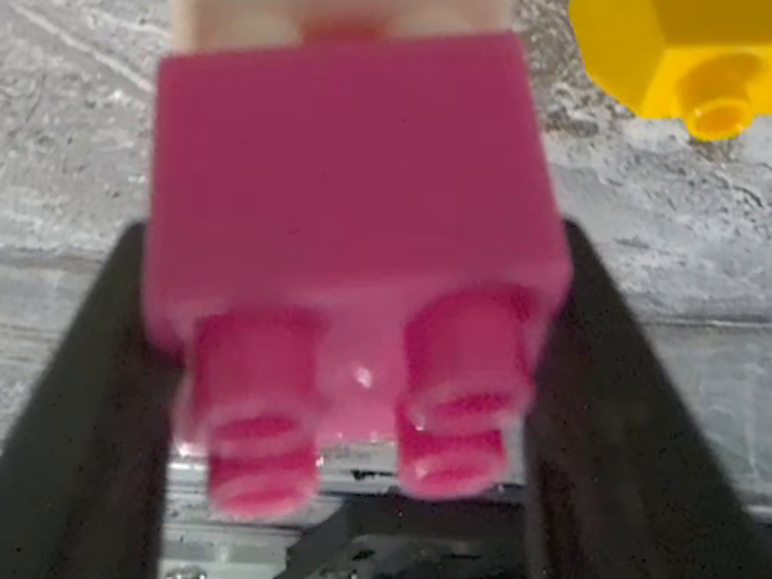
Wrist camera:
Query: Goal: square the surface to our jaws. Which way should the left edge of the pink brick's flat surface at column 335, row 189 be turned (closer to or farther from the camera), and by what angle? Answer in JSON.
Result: {"turn": "farther", "degrees": 4}
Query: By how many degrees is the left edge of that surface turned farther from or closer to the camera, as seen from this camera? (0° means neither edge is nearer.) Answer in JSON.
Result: {"direction": "closer", "degrees": 3}
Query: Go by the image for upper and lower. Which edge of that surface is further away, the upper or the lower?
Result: the upper edge
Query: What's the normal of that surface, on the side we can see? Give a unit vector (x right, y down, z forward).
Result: x=0.09, y=-0.32, z=-0.94
